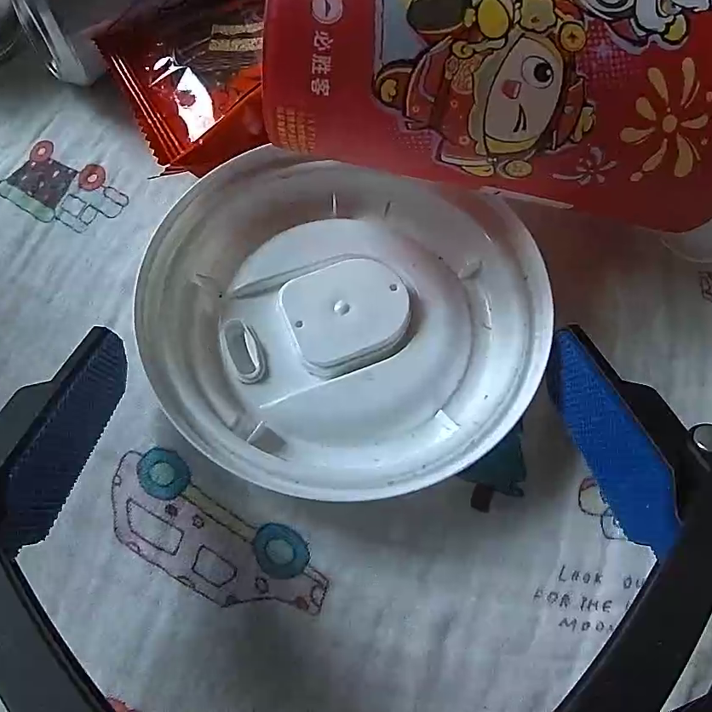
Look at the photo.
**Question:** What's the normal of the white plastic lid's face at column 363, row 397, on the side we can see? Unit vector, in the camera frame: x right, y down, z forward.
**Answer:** (0.00, -0.27, -0.96)

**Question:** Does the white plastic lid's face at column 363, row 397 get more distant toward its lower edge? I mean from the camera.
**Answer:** No

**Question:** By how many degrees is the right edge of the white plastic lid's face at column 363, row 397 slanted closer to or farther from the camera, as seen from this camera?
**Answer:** Farther by 1°

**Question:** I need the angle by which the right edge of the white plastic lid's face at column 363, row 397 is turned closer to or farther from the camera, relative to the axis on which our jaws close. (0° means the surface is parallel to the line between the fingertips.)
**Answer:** Closer by 3°

